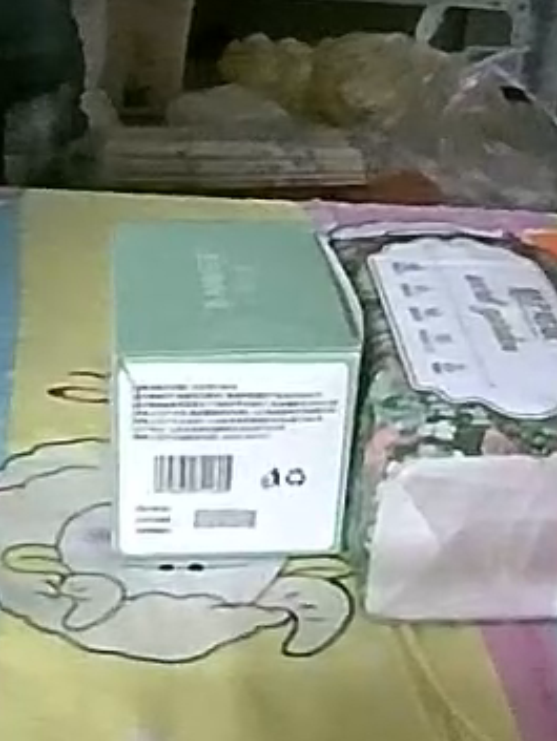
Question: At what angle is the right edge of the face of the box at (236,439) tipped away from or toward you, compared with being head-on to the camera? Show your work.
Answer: Normal (right, down, forward): x=0.13, y=0.47, z=-0.87
Result: away by 7°

